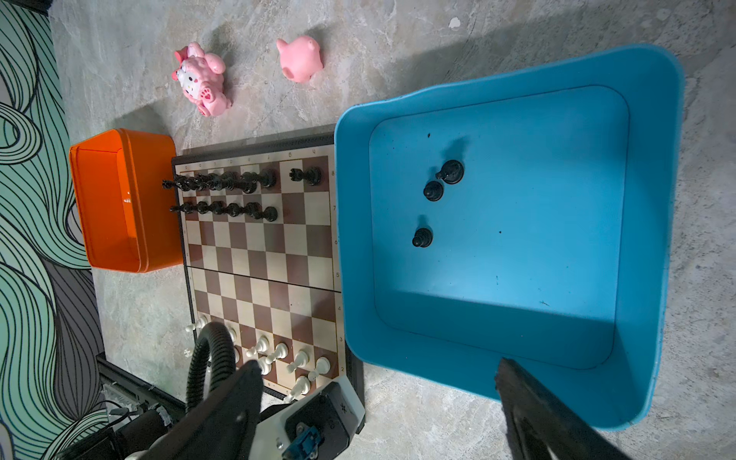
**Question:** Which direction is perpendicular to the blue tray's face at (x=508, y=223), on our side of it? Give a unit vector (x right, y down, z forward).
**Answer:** [-0.48, 0.13, -0.87]

